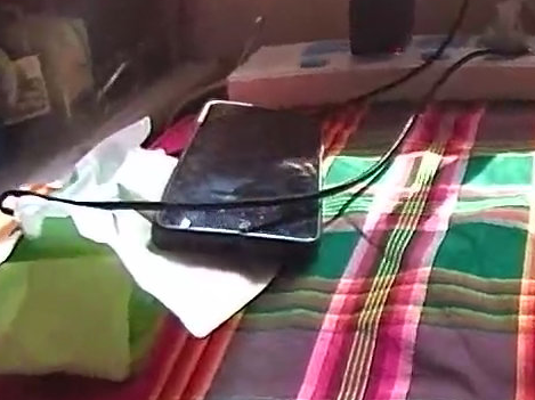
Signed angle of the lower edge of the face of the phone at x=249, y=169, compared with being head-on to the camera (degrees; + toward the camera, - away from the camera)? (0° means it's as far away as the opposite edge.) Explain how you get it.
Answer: Normal (right, down, forward): [0.14, -0.89, -0.43]
Result: 66
